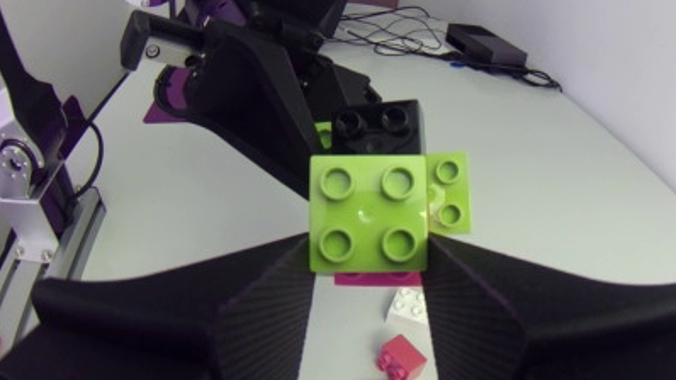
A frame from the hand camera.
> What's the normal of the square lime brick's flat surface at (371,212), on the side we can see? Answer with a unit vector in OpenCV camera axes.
x=-0.08, y=-0.12, z=-0.99
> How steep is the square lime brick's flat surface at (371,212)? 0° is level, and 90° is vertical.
44 deg.
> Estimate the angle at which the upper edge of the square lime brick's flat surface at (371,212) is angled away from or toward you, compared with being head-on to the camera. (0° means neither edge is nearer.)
4 deg away from me.
